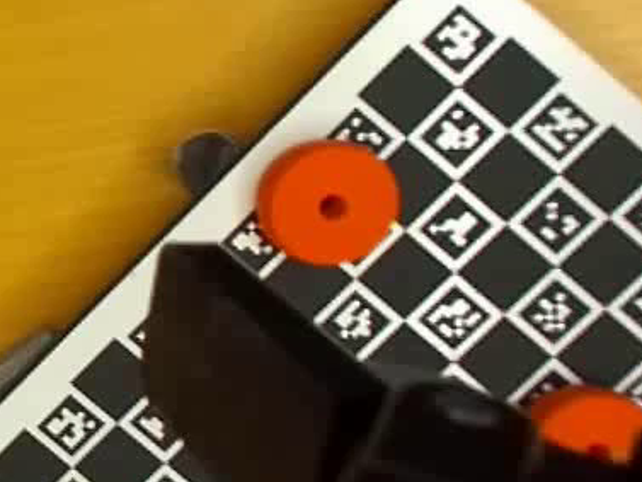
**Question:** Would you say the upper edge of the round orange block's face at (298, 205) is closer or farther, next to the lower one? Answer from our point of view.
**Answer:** closer

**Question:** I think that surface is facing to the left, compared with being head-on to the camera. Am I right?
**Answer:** nope

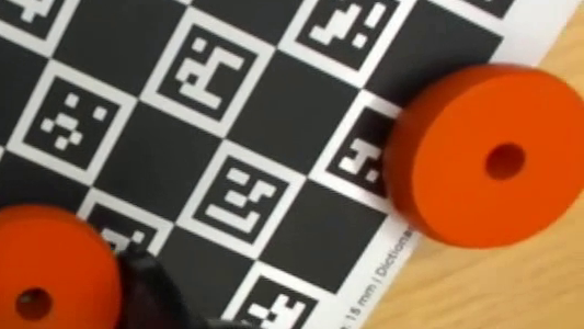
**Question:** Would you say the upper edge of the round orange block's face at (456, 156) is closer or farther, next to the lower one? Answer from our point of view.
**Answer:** closer

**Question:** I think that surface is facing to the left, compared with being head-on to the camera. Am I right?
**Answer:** nope

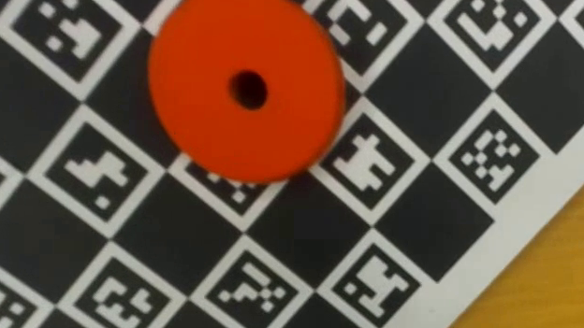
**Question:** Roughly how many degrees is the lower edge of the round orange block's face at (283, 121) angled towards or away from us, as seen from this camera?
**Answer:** 1 degree away from us

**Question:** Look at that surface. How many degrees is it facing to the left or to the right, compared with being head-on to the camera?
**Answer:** 8 degrees to the left

